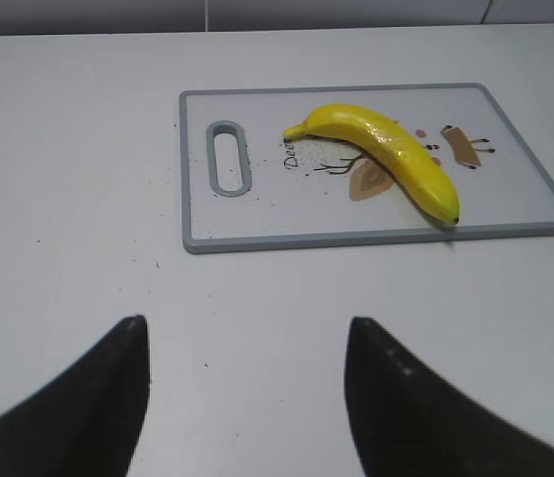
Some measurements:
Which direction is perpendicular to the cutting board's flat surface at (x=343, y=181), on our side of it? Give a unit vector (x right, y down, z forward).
(0.11, -0.62, -0.78)

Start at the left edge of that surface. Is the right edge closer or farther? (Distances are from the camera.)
farther

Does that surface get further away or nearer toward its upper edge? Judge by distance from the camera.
further away

